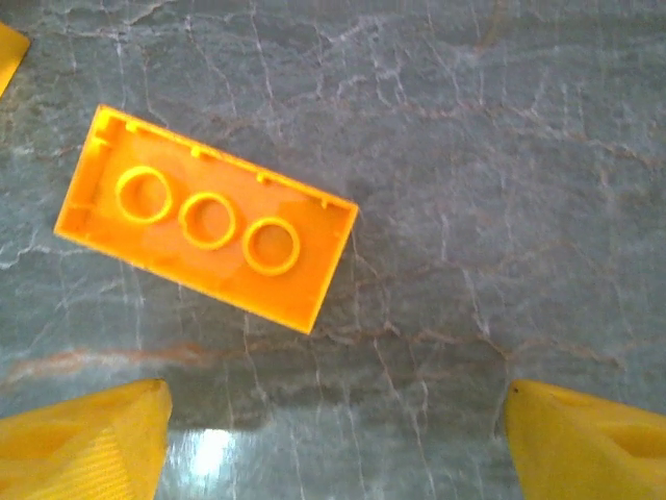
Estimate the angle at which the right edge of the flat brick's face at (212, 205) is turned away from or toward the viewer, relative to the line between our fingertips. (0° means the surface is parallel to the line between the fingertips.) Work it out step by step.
Normal (right, down, forward): (-0.05, 0.05, -1.00)
Line between the fingertips: (1.00, 0.00, -0.01)
Result: Toward by 2 degrees.

